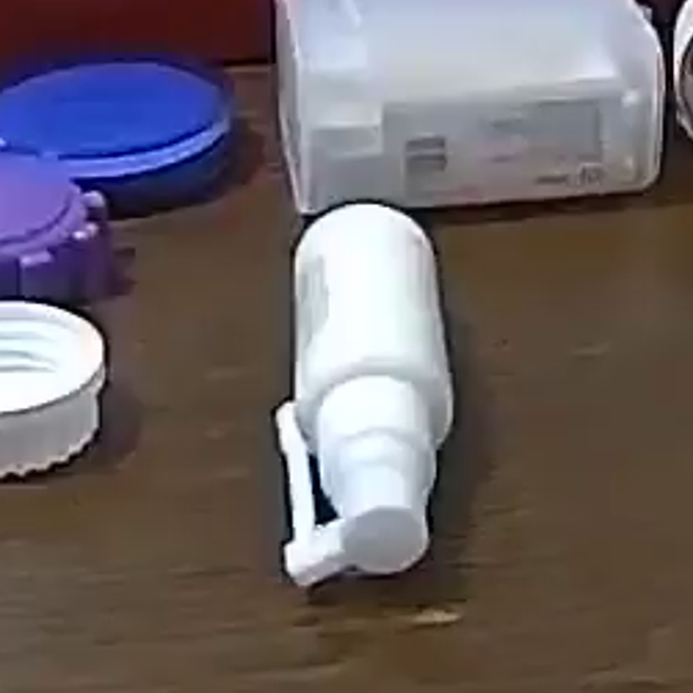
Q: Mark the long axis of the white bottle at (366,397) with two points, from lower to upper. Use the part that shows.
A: (359,588) and (374,205)
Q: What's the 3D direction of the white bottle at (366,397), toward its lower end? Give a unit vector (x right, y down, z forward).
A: x=-0.03, y=0.64, z=-0.77
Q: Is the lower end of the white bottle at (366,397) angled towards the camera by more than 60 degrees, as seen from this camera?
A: No.
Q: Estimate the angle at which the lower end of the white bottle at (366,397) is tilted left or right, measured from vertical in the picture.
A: Left by 2 degrees.
